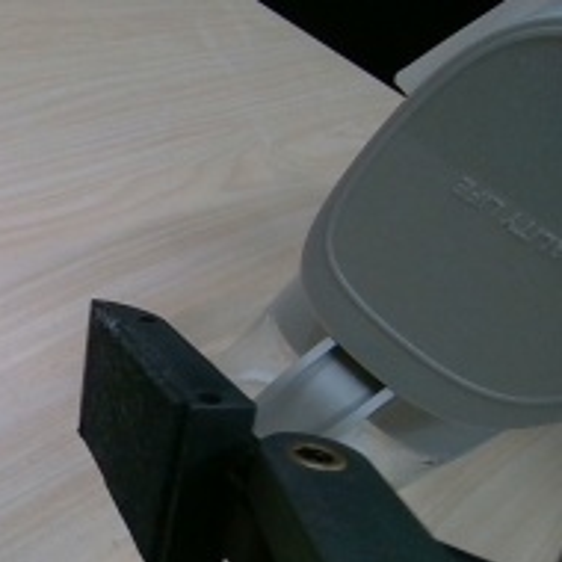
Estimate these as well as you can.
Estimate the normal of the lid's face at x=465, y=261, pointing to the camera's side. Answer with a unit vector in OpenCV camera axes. (-0.42, 0.24, -0.88)
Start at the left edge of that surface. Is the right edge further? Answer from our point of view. no
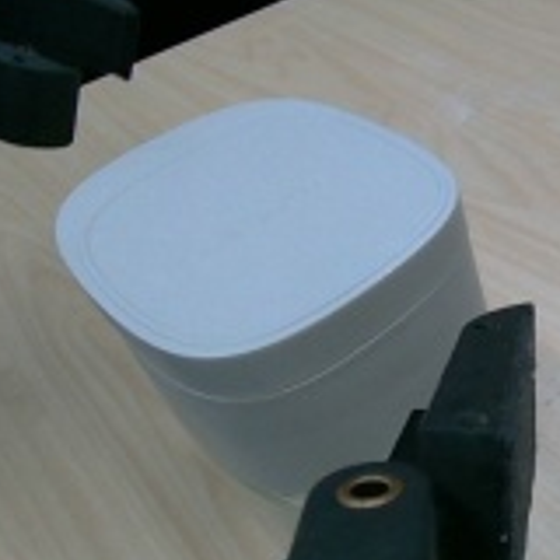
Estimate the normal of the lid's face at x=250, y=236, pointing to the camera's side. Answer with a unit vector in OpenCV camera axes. (-0.31, -0.72, -0.63)
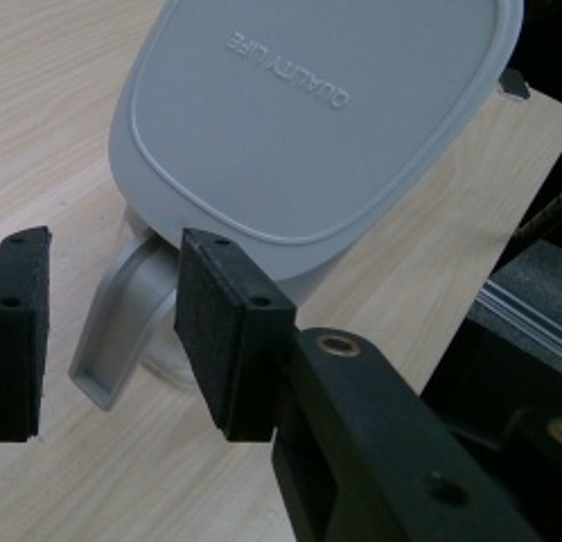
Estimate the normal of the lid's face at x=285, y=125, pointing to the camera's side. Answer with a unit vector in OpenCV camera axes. (0.05, 0.01, -1.00)
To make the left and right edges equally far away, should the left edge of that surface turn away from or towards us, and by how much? turn it 2 degrees away from us
